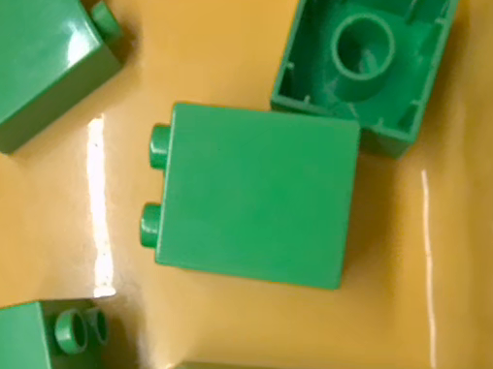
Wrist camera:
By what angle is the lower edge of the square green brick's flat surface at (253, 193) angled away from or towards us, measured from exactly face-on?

6° towards us

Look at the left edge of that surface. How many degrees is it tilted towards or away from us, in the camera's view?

3° away from us

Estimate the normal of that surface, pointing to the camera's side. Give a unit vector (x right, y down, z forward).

(-0.07, -0.12, -0.99)

